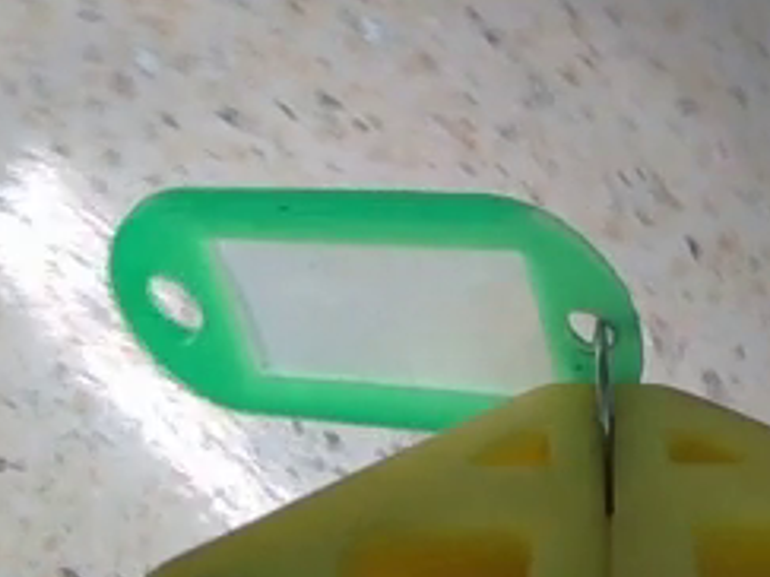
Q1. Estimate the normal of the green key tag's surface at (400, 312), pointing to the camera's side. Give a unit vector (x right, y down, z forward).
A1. (-0.33, 0.52, -0.79)

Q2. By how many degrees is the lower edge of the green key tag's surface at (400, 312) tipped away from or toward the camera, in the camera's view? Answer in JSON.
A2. {"direction": "away", "degrees": 34}

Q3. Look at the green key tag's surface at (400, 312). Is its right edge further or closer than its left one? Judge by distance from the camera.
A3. closer

